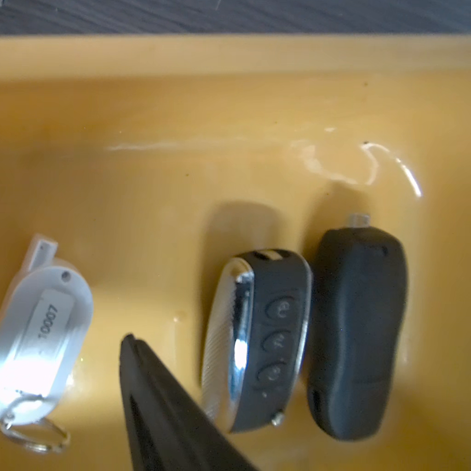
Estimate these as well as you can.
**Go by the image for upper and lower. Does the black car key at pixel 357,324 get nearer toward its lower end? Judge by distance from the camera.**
no

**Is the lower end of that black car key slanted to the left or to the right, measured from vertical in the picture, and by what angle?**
6° to the left

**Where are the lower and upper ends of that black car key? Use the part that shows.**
345,443 and 367,215

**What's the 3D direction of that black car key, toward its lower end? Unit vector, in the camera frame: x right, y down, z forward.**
x=-0.08, y=0.97, z=0.21

